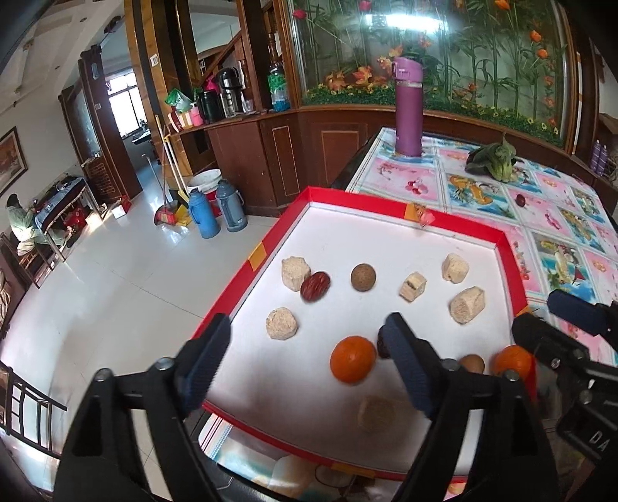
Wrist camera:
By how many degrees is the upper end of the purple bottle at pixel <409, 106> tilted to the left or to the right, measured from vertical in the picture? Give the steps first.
Ends: upper <408, 57>; lower <406, 155>
Result: 1 degree right

